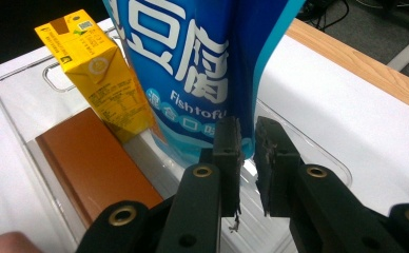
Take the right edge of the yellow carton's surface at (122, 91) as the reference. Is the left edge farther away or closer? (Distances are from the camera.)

closer

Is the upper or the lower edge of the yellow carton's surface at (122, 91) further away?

the lower edge

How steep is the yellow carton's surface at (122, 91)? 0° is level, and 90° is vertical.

89 degrees

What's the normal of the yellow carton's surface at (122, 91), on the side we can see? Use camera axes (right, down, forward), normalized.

(0.65, 0.61, -0.46)

